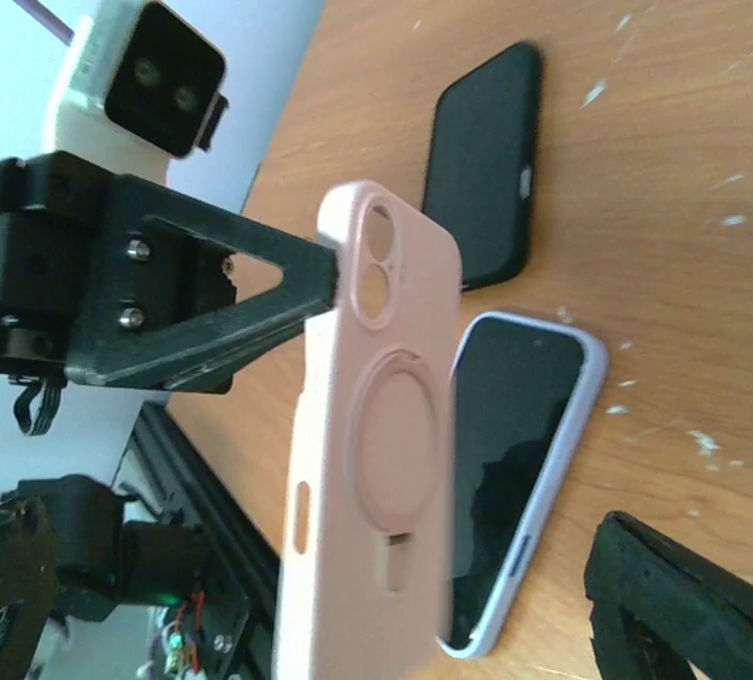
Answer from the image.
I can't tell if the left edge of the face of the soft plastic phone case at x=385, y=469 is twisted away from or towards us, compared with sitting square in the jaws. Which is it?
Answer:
towards us
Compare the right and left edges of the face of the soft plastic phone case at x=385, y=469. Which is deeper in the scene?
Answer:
the right edge
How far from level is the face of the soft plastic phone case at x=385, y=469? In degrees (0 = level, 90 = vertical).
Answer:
81 degrees
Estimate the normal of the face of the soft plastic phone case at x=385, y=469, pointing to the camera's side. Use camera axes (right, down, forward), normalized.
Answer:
(0.76, 0.01, -0.65)
